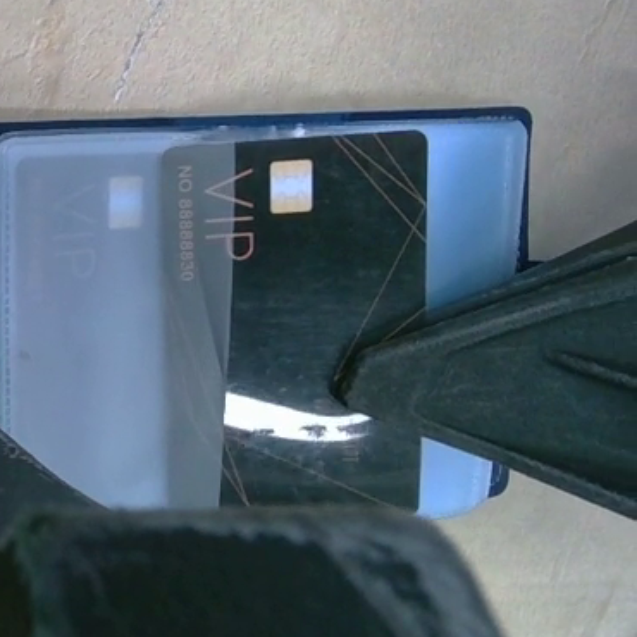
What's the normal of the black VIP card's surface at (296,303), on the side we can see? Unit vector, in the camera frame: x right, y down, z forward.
x=0.60, y=0.21, z=-0.77

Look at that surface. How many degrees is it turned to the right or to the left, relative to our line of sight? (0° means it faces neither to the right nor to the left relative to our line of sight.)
right by 37°

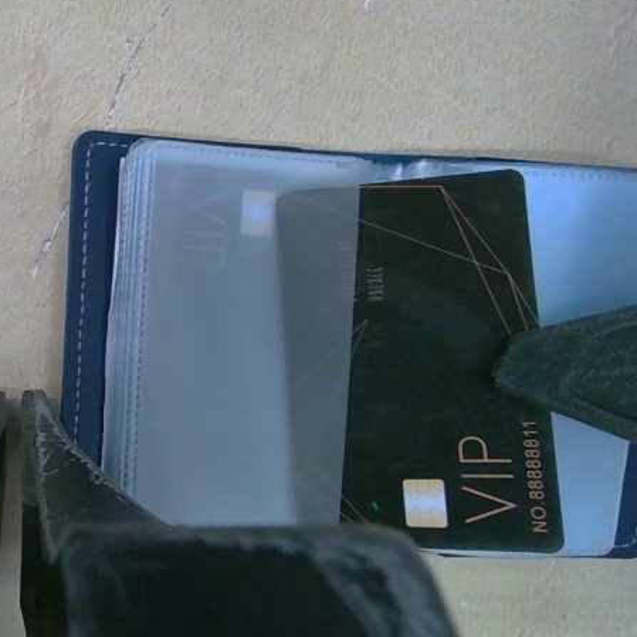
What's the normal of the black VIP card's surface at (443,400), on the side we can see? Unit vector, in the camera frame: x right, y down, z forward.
x=0.12, y=0.00, z=-0.99

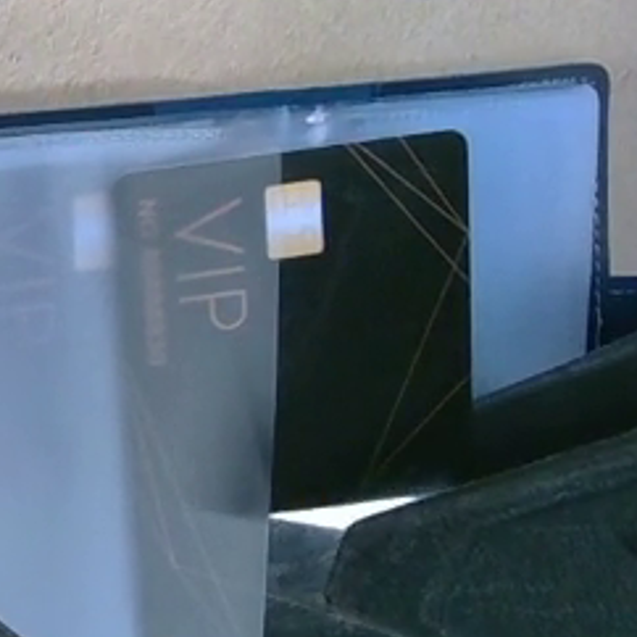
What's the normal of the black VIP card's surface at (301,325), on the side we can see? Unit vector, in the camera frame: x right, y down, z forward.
x=0.66, y=0.12, z=-0.74

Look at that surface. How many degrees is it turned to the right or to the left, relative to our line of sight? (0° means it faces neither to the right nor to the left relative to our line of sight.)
right by 41°

